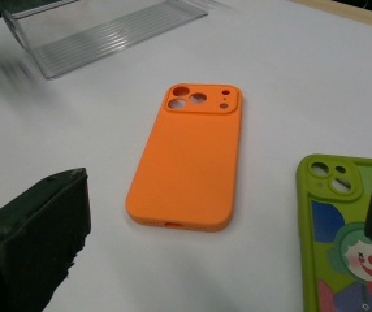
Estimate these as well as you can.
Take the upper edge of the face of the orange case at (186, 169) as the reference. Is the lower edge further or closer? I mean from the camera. Closer
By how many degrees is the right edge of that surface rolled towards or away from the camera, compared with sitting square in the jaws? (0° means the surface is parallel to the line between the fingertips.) Towards by 5 deg
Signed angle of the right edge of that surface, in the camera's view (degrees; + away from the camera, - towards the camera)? -8
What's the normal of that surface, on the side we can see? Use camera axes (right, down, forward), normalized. [-0.12, -0.66, -0.75]
